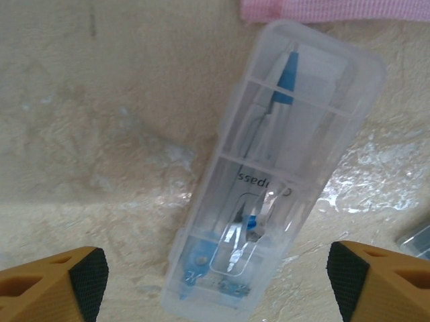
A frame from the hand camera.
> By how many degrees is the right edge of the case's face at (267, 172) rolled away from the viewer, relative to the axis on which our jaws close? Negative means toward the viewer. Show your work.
Normal (right, down, forward): [-0.01, 0.36, -0.93]
Line between the fingertips: [1.00, 0.01, 0.00]
Result: -1
